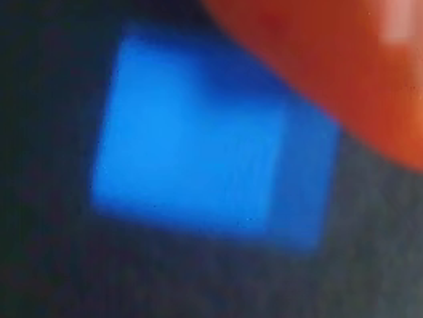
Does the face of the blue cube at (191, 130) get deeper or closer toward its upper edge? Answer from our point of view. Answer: Deeper.
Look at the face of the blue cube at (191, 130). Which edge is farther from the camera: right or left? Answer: The left edge.
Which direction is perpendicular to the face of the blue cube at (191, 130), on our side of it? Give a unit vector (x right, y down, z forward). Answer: (-0.37, -0.14, -0.92)
